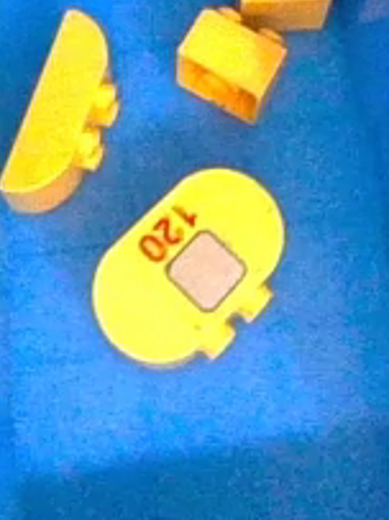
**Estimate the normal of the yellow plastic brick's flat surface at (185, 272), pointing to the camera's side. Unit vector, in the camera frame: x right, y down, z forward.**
(-0.01, -0.17, -0.99)

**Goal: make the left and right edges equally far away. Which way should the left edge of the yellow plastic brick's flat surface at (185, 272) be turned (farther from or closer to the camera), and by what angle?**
Turn it closer to the camera by 1°

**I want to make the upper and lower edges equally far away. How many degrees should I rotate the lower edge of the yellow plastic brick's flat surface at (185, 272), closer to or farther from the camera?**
Turn it farther from the camera by 9°

